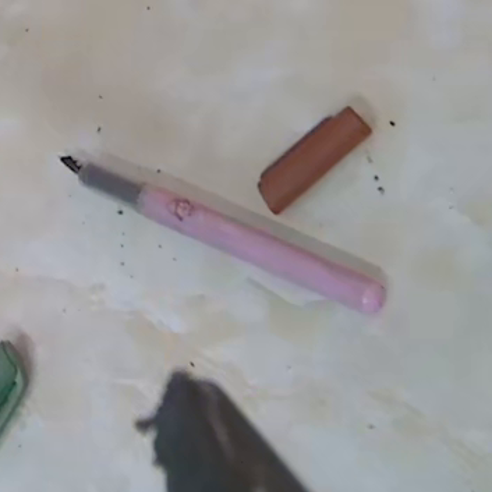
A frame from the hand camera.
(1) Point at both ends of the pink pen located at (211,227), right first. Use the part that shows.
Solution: (383,302) and (60,161)
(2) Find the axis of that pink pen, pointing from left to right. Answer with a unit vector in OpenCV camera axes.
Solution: [0.88, 0.32, -0.34]
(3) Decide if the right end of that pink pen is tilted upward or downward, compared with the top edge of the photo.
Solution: Downward
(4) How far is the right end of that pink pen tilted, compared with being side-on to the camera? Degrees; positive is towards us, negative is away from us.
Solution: 23
